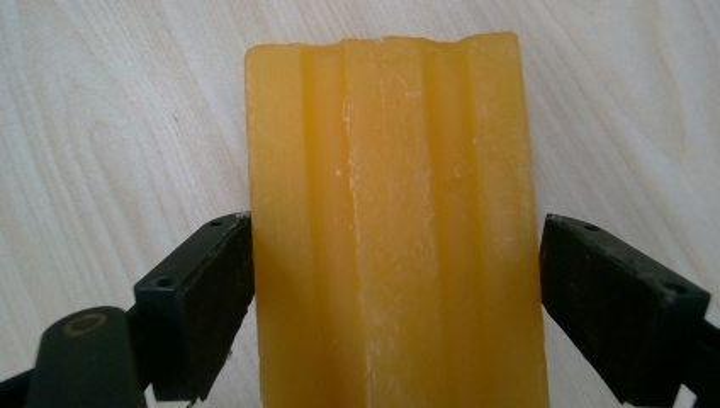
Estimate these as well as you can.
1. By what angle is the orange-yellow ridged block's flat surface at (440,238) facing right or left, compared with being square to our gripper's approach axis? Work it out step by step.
Normal (right, down, forward): (0.08, -0.04, -1.00)
Fingers: (-0.01, -0.30, 0.96)
Result: 4 deg right
